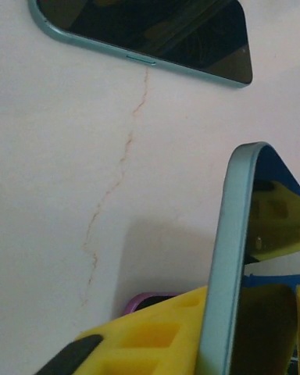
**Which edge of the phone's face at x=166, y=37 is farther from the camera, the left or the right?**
Right.

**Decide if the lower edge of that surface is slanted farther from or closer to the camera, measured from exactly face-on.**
Closer.

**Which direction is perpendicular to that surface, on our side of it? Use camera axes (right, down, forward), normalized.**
[0.52, -0.10, -0.85]

